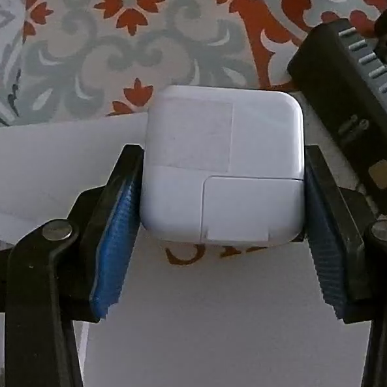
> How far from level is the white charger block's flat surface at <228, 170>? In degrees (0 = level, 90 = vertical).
3°
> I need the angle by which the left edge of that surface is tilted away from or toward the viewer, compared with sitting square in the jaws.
Toward the viewer by 3°
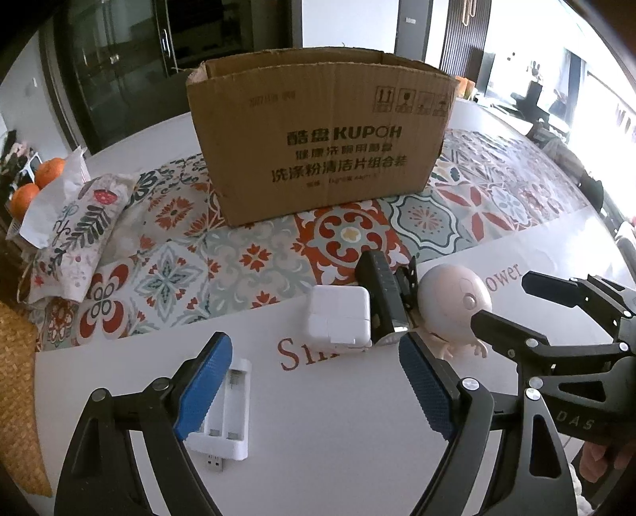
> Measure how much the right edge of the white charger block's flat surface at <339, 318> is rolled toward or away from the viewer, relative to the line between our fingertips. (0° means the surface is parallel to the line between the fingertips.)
Toward the viewer by 3°
